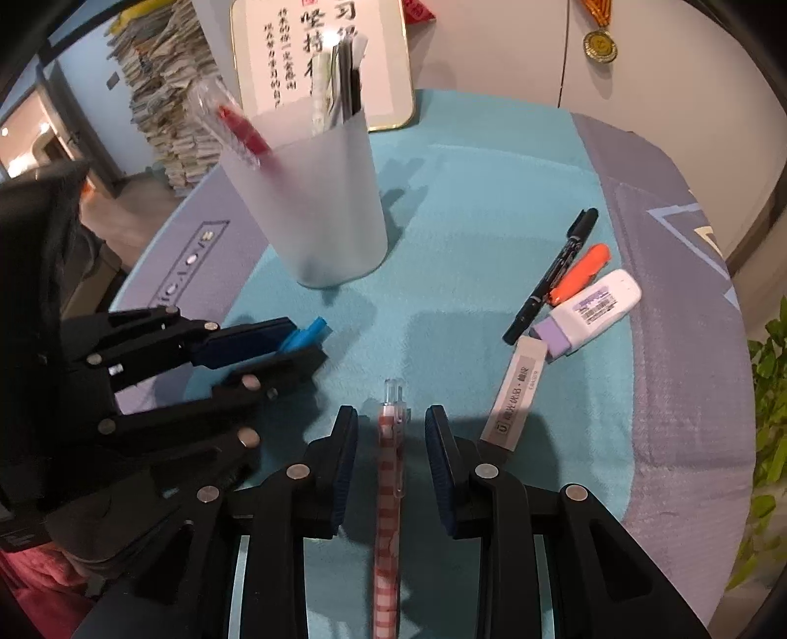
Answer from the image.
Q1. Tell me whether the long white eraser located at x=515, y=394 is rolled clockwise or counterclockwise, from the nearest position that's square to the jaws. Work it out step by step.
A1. Ends: upper x=534, y=337; lower x=494, y=449
Axis, lower to upper (right, down, forward): [0.45, -0.81, 0.38]
Fingers: [-0.01, -0.20, 0.98]
Result: Clockwise.

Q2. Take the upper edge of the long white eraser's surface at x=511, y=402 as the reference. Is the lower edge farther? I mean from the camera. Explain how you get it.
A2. Normal (right, down, forward): [-0.29, -0.54, -0.79]
Result: No.

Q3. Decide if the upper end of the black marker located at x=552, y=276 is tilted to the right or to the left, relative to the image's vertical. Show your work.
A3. Ends: upper x=593, y=207; lower x=506, y=344
Result: To the right.

